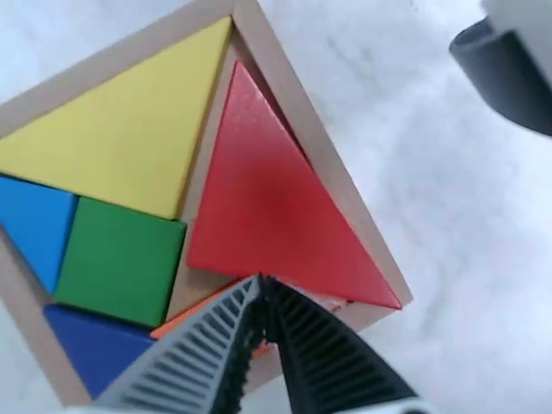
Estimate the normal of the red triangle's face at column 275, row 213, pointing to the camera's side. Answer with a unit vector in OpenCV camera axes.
x=-0.02, y=-0.03, z=-1.00
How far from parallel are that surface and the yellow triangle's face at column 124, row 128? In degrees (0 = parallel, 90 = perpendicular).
3°.
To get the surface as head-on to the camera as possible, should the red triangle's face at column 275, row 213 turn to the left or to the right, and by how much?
Turn it right by 1°.
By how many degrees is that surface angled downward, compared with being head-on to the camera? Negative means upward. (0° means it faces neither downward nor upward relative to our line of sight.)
-1
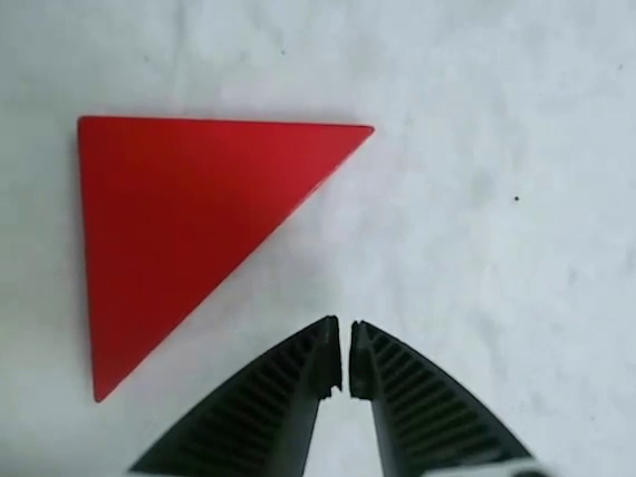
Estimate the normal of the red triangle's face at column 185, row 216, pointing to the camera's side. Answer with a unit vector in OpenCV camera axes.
x=0.07, y=0.10, z=-0.99
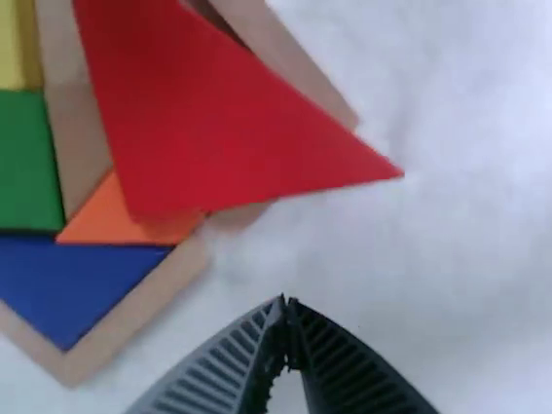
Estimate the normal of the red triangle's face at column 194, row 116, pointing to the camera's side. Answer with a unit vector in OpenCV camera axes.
x=-0.08, y=0.30, z=-0.95
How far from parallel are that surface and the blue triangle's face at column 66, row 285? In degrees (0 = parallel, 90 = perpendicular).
3°.
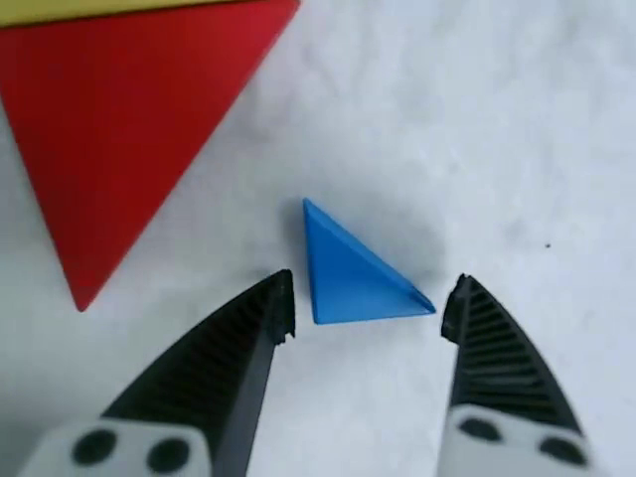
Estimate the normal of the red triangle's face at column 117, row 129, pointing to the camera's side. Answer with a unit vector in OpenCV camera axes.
x=0.02, y=0.25, z=-0.97
